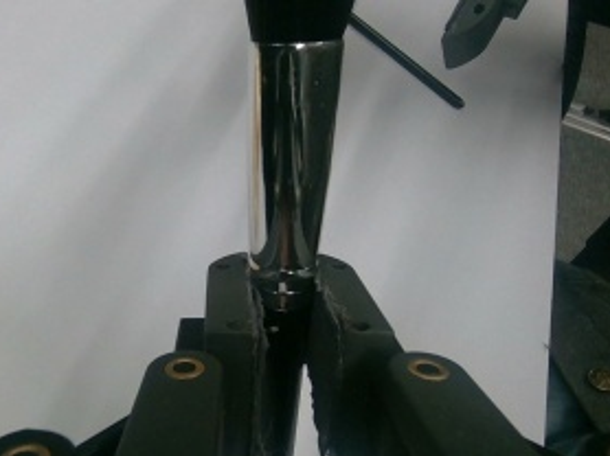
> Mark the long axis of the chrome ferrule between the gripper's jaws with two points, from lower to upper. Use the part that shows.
(279,310) and (298,39)
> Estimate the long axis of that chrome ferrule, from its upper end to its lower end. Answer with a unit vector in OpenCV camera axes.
(-0.08, 0.92, 0.39)
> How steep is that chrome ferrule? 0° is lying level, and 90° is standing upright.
55 degrees
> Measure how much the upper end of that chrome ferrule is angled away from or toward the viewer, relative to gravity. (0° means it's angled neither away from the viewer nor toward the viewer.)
Away from the viewer by 33 degrees
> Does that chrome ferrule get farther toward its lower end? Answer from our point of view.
Yes
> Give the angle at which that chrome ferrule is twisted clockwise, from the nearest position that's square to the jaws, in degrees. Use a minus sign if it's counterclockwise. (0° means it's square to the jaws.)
1
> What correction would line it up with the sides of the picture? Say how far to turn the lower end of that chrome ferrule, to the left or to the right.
Turn it to the right by 4 degrees
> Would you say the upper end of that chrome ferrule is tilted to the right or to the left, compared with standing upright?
To the left
